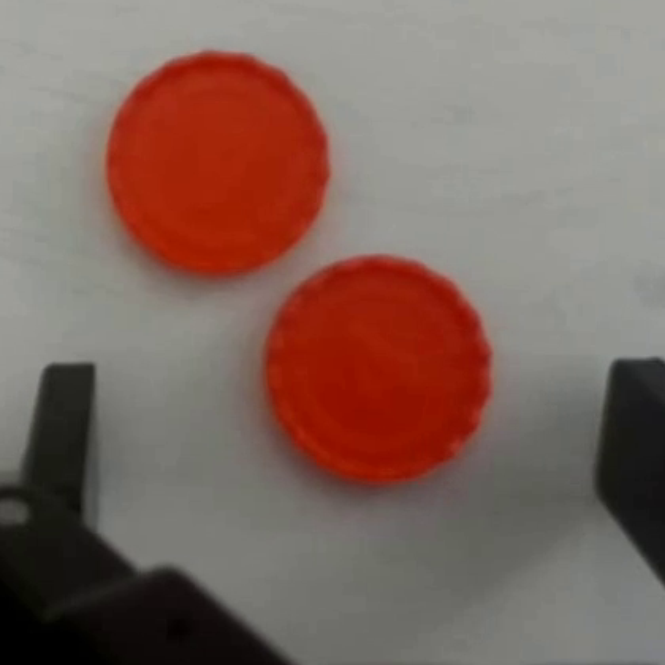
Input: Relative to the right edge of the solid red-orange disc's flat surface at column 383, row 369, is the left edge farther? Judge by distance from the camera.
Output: no
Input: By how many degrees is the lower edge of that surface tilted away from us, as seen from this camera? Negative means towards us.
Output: -1
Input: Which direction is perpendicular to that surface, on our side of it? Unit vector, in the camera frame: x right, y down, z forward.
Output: (0.20, -0.05, -0.98)
